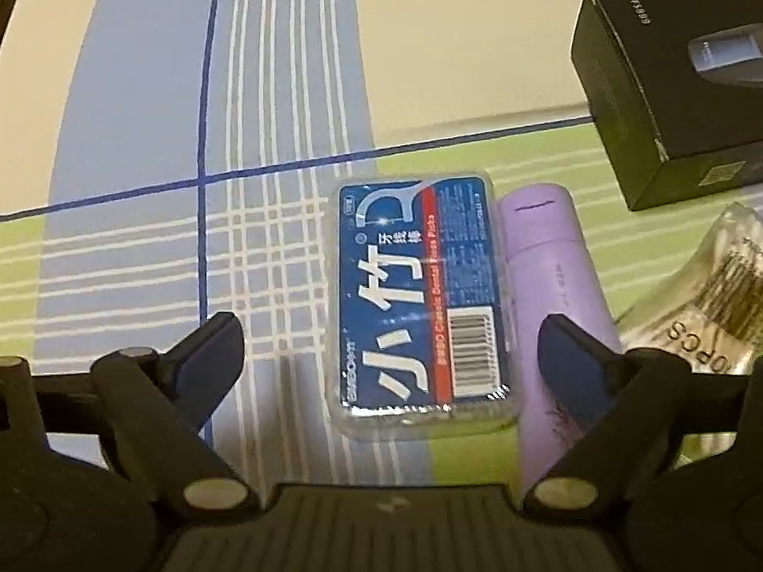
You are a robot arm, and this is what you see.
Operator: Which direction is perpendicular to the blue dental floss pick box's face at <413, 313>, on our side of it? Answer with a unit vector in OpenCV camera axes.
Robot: (-0.08, -0.38, -0.92)
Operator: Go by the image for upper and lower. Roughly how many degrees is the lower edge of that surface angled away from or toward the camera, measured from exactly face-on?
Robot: toward the camera by 20°
